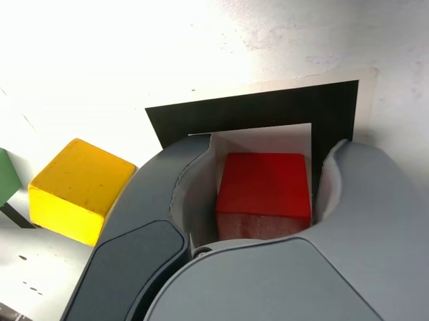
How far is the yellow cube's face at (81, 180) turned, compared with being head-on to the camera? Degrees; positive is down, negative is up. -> -34
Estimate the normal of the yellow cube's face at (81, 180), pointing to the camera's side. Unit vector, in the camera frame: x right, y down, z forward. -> x=0.43, y=-0.61, z=-0.66
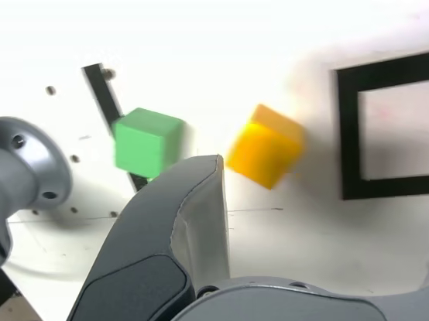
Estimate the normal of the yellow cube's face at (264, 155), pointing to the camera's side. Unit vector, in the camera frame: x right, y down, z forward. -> x=-0.25, y=0.44, z=-0.86
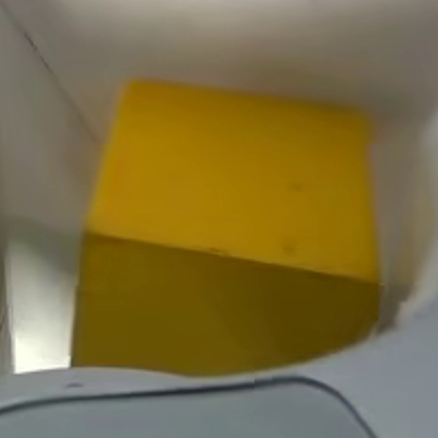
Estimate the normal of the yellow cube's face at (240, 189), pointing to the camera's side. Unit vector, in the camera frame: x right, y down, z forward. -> x=0.17, y=-0.75, z=-0.64
